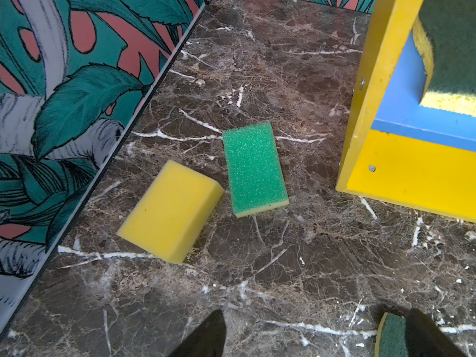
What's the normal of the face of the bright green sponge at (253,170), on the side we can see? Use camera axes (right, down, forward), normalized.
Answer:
[-0.24, -0.41, -0.88]
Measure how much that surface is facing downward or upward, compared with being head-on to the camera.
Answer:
27 degrees up
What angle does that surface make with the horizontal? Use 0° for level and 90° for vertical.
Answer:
2 degrees
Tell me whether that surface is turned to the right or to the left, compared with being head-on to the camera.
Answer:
left
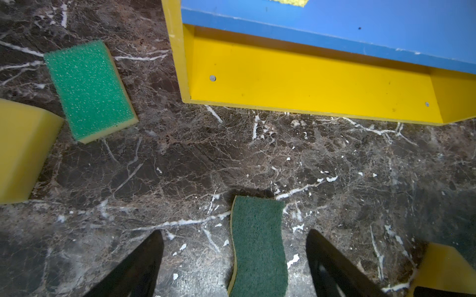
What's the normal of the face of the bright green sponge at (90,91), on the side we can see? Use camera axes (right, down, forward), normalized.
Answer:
[0.23, -0.19, -0.95]
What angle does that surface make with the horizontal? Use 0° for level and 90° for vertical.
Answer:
1 degree
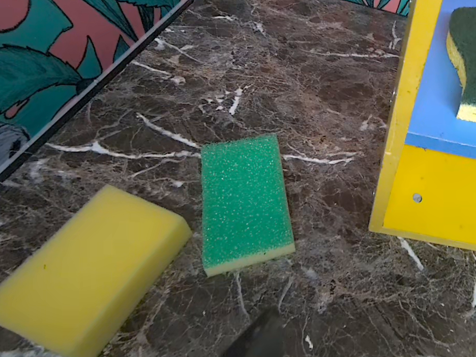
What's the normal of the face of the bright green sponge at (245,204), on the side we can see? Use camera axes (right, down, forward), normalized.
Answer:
[-0.16, -0.53, -0.83]
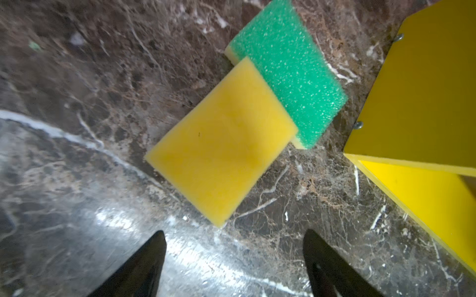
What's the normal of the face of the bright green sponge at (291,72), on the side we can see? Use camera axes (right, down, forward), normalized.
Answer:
[0.35, 0.08, -0.93]
